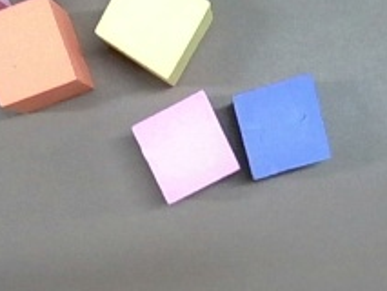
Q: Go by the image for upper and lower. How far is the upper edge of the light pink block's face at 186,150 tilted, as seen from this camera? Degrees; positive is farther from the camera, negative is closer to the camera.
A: 0
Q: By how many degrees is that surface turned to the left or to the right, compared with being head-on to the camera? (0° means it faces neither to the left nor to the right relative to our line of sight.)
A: 5 degrees left.
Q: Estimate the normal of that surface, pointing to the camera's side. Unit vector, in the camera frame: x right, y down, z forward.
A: x=-0.08, y=0.00, z=-1.00
